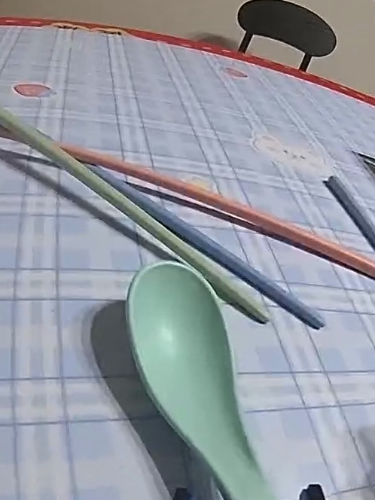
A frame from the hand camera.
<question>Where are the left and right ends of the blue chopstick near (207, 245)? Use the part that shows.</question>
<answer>(89, 167) and (321, 328)</answer>
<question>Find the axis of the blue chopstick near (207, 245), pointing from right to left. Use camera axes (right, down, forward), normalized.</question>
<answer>(-0.78, -0.56, 0.28)</answer>
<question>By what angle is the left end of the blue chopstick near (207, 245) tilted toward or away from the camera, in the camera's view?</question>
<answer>Away by 16°.</answer>
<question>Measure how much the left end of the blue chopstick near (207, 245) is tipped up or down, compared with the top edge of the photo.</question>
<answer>Up by 35°.</answer>
